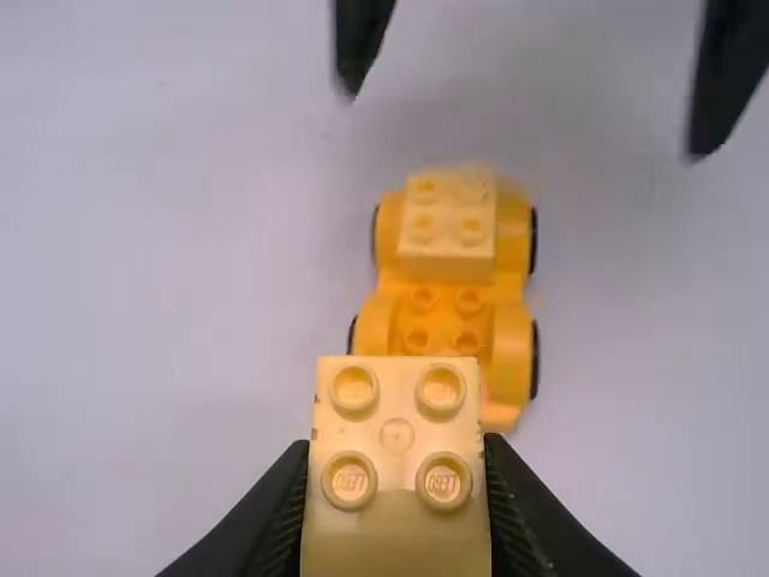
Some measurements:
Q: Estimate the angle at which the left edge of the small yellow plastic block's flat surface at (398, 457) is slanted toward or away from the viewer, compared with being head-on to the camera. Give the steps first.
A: Normal (right, down, forward): (-0.04, -0.49, -0.87)
Result: Away from the viewer by 1°
